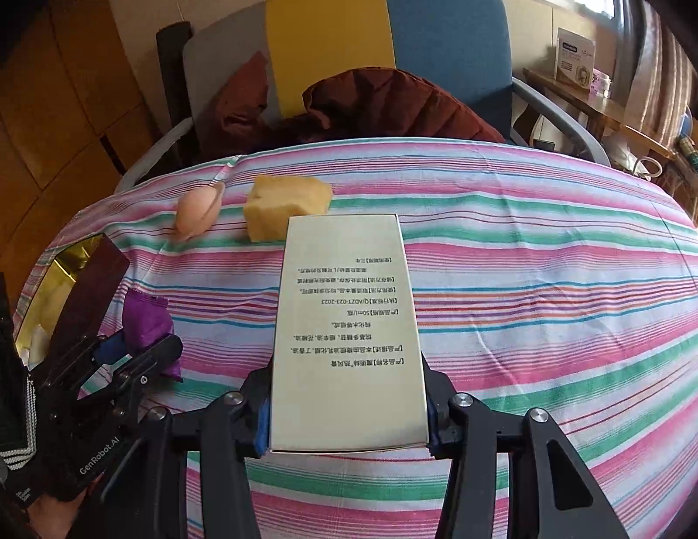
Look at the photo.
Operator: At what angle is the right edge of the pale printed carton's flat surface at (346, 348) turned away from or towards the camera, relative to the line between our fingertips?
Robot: 0°
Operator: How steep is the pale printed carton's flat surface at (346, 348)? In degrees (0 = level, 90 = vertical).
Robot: 9°
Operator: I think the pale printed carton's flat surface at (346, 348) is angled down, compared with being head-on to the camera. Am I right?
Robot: No
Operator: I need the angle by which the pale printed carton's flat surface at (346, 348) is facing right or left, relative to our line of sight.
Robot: 0°
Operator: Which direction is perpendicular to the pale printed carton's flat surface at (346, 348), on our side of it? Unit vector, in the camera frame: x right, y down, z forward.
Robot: [0.01, -0.54, -0.84]
